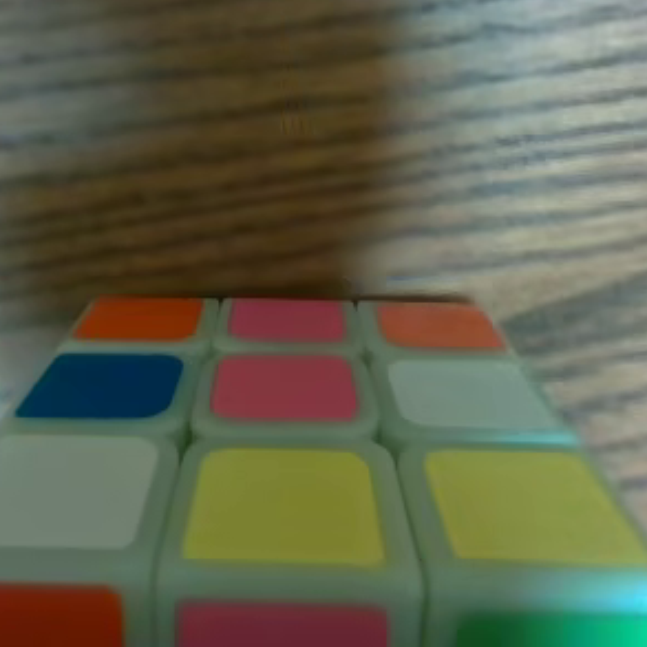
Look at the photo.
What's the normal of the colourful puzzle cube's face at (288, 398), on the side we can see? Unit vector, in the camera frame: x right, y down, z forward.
(0.04, -0.90, -0.43)
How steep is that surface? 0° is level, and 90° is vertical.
89°
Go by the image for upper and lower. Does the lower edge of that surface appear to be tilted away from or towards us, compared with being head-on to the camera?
towards
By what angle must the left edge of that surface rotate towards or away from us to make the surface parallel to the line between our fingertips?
turn it 1° away from us
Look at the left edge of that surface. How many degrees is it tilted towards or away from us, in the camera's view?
3° towards
